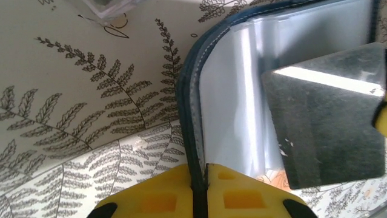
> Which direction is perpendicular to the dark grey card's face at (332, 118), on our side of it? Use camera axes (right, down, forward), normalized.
(-0.01, 0.46, -0.89)
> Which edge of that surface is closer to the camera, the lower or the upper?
Upper.
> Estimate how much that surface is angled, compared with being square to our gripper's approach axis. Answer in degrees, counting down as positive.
-3
